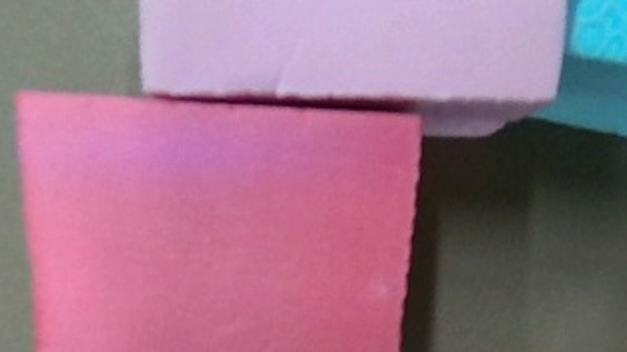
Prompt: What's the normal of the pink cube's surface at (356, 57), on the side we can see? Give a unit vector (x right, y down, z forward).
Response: x=-0.02, y=-0.03, z=-1.00

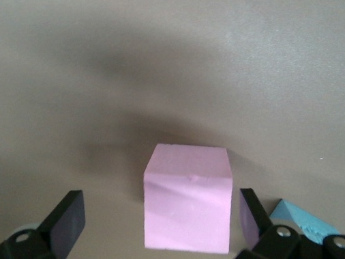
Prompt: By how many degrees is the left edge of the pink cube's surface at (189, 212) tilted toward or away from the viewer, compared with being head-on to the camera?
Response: 3° away from the viewer

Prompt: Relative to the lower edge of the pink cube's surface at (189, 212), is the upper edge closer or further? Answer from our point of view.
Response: closer

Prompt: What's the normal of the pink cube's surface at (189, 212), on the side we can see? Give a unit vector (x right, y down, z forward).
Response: x=-0.10, y=0.28, z=-0.96

